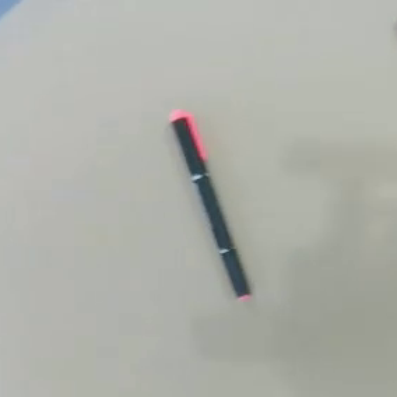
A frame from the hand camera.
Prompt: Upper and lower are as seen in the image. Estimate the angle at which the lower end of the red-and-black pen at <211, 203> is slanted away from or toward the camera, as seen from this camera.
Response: Toward by 9°

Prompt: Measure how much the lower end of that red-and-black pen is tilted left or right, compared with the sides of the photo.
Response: Right by 20°

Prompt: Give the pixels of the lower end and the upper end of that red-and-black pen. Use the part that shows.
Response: <244, 298> and <177, 109>

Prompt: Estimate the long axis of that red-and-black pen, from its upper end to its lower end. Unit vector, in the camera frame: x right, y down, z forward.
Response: (0.33, 0.93, -0.16)

